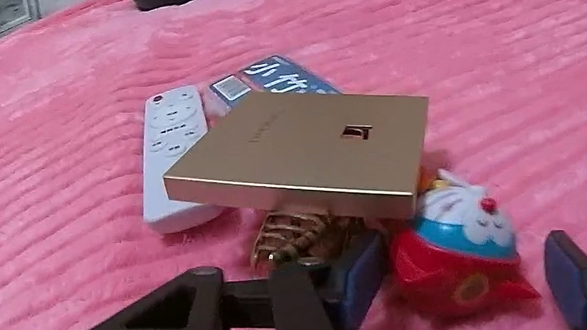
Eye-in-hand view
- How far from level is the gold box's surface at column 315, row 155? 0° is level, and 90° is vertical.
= 9 deg
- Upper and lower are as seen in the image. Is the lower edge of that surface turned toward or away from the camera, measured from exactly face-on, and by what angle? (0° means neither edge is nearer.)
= 60 deg toward
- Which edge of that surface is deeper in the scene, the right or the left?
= left
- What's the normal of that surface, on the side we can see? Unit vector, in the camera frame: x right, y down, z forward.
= [-0.12, -0.85, -0.51]
